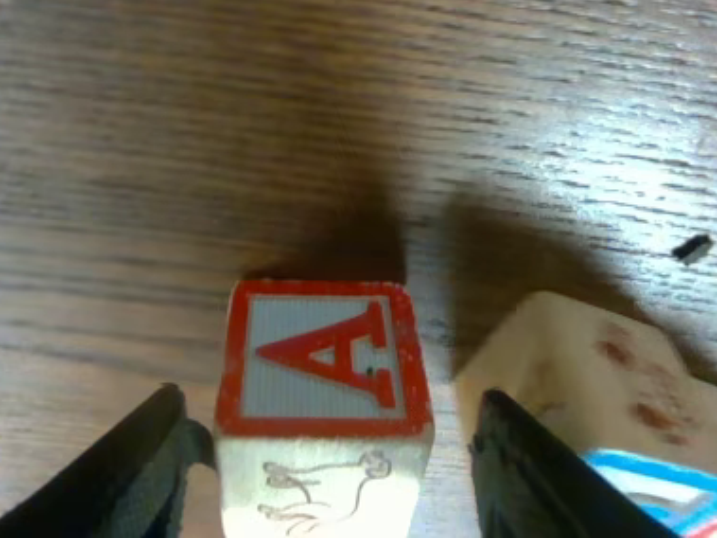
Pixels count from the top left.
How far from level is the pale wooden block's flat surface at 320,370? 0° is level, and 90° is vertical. 85 degrees
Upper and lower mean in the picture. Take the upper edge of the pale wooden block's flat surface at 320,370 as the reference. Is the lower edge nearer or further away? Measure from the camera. Nearer
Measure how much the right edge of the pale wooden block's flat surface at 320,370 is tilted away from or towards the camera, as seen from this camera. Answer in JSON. {"direction": "away", "degrees": 4}
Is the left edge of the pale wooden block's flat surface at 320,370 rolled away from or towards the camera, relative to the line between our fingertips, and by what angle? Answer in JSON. {"direction": "towards", "degrees": 4}
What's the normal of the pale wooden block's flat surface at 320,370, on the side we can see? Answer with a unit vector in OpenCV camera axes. x=0.10, y=-0.67, z=-0.74
